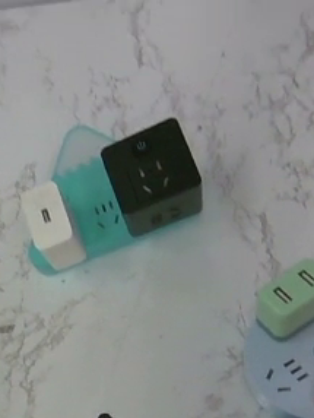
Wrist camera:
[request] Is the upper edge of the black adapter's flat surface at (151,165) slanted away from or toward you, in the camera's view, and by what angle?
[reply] 25 degrees away
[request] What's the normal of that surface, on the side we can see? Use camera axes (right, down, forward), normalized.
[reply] (-0.06, -0.36, -0.93)
